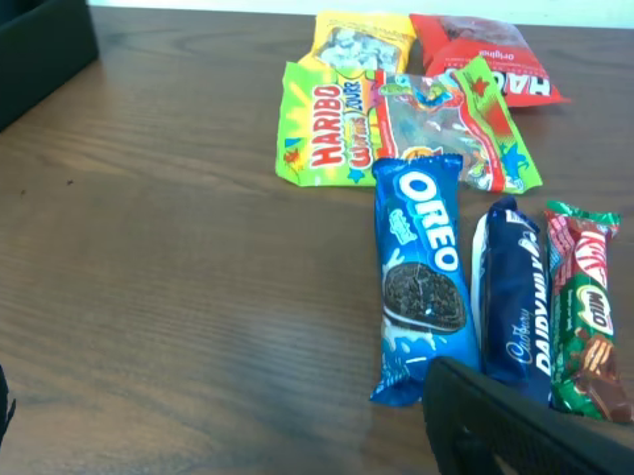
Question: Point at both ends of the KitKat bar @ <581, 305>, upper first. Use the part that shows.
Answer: <577, 200> and <586, 416>

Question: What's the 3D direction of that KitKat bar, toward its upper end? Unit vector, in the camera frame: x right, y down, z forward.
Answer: (0.30, -0.72, 0.63)

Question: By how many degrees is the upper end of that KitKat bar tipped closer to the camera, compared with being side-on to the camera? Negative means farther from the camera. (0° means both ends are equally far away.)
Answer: -39

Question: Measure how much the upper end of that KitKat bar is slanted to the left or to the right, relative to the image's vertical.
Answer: 2 deg to the left

